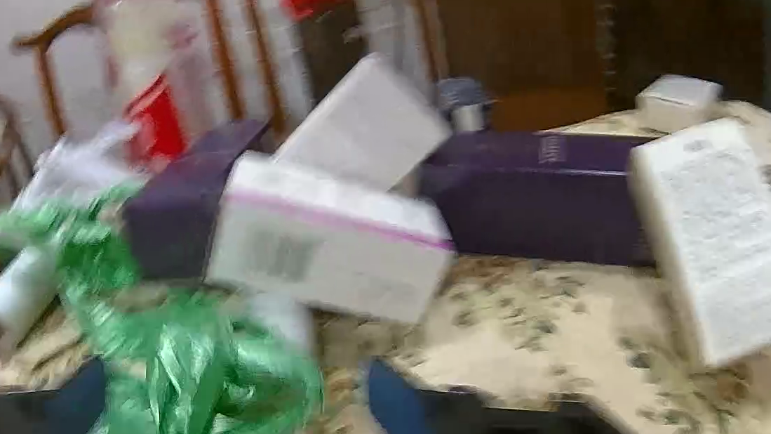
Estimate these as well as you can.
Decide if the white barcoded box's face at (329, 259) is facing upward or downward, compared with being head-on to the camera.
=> Downward.
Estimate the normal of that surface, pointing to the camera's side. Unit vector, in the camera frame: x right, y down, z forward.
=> [0.15, 0.34, -0.93]
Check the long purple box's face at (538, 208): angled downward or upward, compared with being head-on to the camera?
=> Downward.
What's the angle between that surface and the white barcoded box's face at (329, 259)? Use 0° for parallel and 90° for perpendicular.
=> 31°.
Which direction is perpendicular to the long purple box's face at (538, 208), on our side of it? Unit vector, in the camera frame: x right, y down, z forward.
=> [-0.33, 0.51, -0.79]
